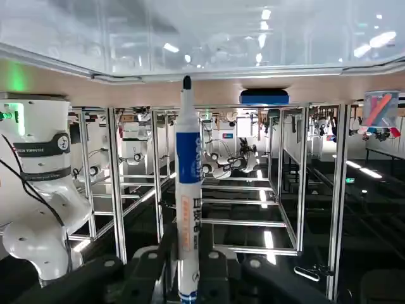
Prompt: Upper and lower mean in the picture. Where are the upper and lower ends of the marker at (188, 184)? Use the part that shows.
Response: (188, 76) and (188, 303)

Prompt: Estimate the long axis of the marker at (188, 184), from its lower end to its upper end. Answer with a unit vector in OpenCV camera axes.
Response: [0.01, -0.99, -0.14]

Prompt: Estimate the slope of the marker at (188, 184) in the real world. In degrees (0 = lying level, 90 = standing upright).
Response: 88°

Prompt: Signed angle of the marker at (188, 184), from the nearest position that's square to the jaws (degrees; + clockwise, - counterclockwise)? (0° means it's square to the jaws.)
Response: 1

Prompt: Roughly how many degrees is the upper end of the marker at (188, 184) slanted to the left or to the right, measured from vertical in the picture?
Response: 0°

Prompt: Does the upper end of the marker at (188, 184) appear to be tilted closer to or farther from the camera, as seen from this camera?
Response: closer to the camera

